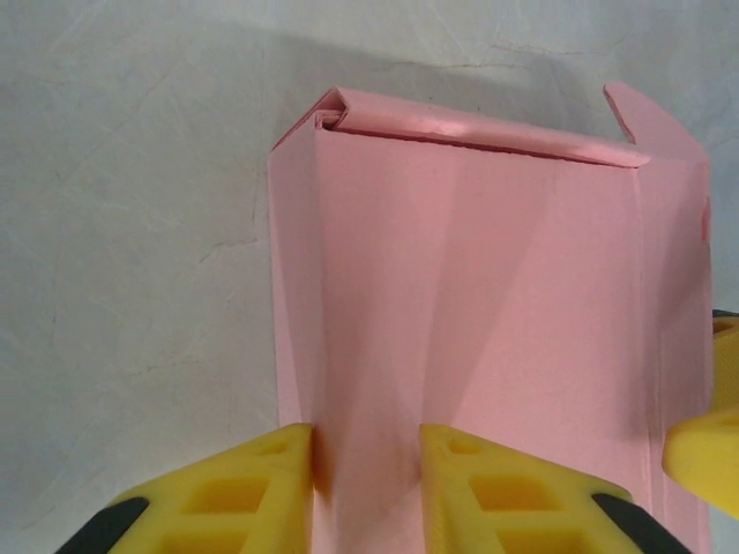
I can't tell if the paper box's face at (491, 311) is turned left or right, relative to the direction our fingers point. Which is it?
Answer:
Right
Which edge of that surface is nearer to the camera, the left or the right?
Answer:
Left
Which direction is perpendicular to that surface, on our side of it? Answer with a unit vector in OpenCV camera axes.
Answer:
(0.51, -0.02, -0.86)
